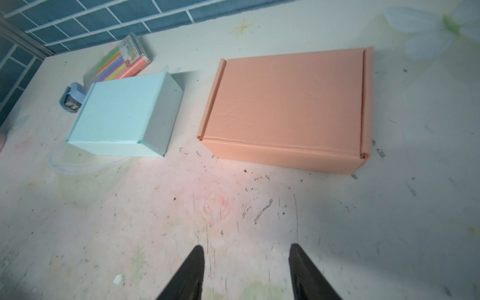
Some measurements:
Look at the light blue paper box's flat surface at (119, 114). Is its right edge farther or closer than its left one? closer
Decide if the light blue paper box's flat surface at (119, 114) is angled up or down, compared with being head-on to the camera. up
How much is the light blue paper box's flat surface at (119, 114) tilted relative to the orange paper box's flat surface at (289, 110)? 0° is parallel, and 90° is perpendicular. 2°
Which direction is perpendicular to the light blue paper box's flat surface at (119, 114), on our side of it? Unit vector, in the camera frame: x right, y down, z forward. (-0.32, -0.37, -0.87)
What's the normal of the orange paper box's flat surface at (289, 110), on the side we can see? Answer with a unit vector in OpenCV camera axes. (-0.31, -0.39, -0.87)
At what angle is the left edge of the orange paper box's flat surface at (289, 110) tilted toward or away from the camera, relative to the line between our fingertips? away from the camera by 17°
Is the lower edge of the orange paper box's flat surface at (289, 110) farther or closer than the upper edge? closer
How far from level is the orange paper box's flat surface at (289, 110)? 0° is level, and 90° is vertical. 1°
